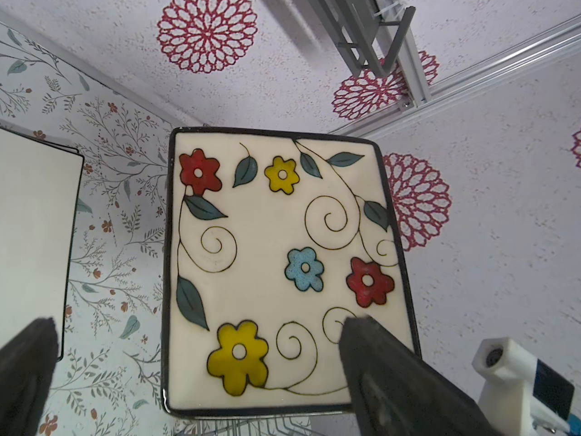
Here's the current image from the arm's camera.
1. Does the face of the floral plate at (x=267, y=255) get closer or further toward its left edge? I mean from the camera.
Closer
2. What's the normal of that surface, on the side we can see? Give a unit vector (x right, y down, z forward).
[0.41, -0.18, -0.89]
